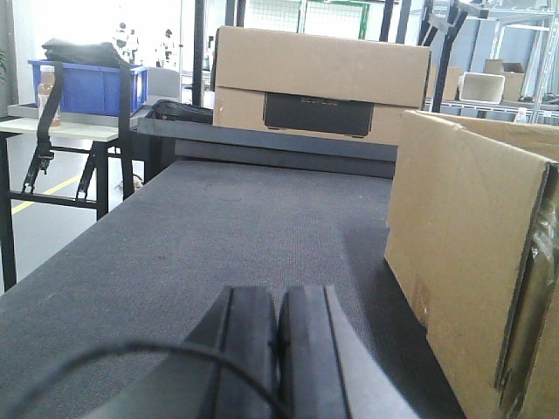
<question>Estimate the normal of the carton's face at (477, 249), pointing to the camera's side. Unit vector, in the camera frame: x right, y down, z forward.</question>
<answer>[-1.00, -0.05, 0.01]</answer>
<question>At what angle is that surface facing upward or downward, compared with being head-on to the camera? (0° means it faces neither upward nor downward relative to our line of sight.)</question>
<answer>Up by 3 degrees</answer>
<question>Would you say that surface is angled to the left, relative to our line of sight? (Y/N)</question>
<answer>Y</answer>
